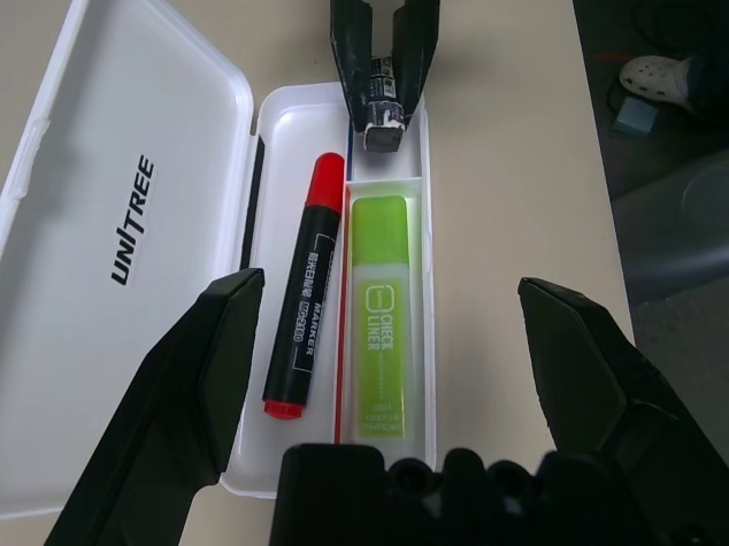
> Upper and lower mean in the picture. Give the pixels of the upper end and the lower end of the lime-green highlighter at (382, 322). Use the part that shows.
(380, 196) and (383, 456)
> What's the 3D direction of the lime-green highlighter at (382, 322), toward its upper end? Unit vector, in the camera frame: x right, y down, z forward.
x=0.00, y=-0.94, z=0.35
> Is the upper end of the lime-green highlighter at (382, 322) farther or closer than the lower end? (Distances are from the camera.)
Farther.
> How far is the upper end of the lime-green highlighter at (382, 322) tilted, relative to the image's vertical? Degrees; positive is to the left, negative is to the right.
1
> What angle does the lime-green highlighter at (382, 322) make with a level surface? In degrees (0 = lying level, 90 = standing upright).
1 deg.
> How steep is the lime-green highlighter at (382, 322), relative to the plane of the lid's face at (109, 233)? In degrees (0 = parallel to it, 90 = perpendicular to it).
2 deg.
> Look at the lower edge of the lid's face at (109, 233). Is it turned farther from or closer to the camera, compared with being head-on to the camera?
Closer.
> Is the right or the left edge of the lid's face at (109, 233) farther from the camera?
Right.
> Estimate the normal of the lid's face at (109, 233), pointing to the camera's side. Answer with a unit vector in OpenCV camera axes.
x=0.87, y=-0.14, z=-0.48
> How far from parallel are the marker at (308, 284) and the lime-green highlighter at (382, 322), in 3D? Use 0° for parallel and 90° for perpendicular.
8 deg.
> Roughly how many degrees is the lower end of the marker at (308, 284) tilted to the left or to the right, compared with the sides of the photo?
Left by 11 deg.
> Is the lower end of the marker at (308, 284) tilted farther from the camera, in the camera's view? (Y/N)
N
